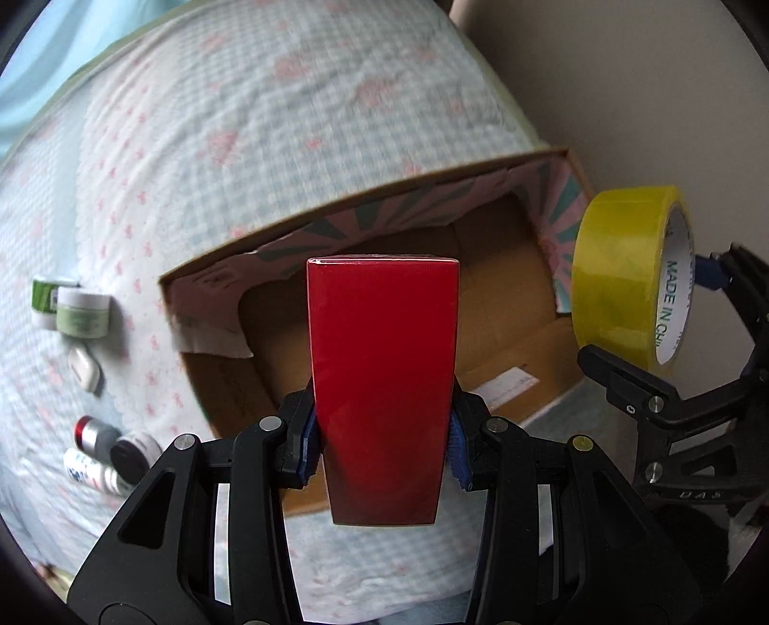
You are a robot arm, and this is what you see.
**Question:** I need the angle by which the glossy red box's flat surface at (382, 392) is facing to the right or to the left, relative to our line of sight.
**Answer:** to the right by 2 degrees

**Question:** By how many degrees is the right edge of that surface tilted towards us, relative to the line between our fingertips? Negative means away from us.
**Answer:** -1

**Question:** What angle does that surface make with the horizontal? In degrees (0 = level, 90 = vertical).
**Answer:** 10 degrees

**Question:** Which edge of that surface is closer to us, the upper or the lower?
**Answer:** the upper edge

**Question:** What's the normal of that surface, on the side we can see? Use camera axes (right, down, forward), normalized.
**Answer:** x=0.03, y=0.15, z=-0.99

